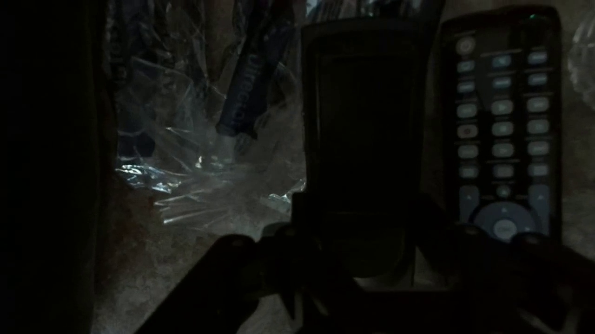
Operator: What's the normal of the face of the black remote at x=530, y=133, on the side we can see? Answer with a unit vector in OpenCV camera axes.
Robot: x=-0.31, y=0.07, z=-0.95
